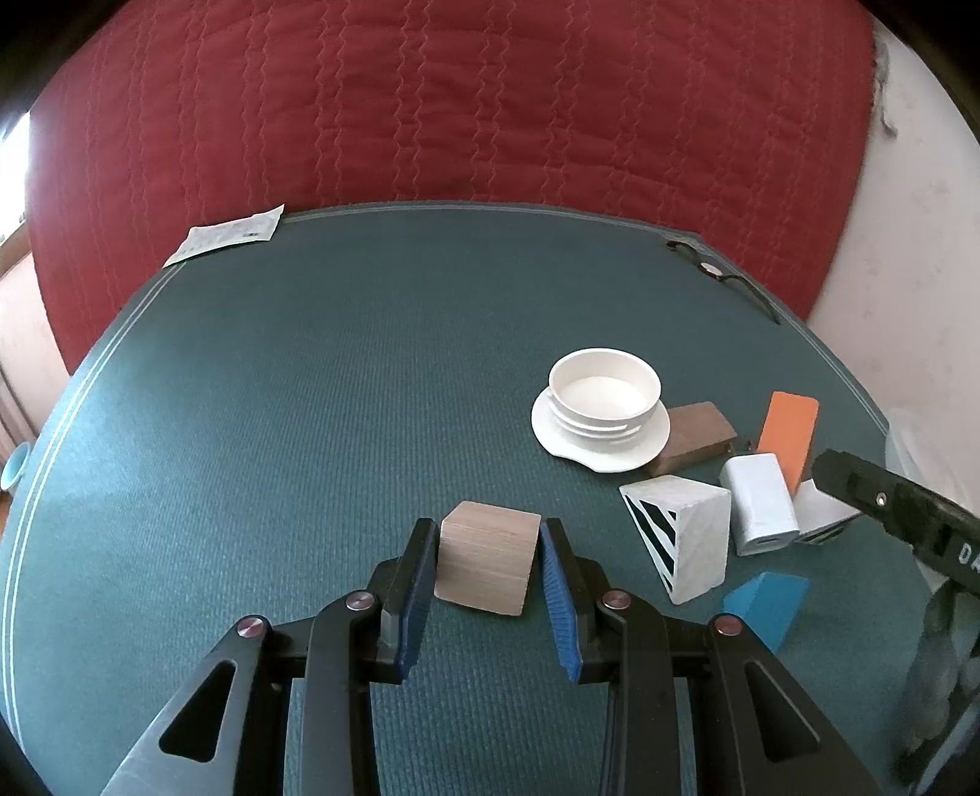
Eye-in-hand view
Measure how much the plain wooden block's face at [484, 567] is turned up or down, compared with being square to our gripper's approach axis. 12 deg up
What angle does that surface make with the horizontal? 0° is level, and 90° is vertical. 47 deg
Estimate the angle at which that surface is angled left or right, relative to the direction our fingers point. 11 deg left
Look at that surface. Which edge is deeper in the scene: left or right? The left edge
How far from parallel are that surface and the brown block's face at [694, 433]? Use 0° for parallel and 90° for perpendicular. 46 deg
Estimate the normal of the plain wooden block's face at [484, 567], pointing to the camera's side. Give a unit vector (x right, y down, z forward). (-0.19, -0.03, -0.98)
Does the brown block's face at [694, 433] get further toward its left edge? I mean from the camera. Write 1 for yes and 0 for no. 0
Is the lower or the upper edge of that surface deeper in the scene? The upper edge
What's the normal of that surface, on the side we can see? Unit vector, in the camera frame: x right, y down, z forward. (0.11, -0.70, -0.71)
